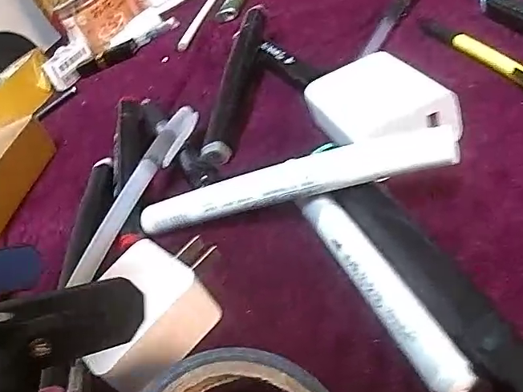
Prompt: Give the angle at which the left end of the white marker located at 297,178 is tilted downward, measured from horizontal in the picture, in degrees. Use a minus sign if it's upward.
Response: 15

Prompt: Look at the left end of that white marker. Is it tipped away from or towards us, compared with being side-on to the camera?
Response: Away from us

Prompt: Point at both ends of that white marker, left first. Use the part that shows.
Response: 141,225 and 457,141

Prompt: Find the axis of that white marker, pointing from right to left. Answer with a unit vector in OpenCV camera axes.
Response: x=-0.82, y=0.22, z=0.53

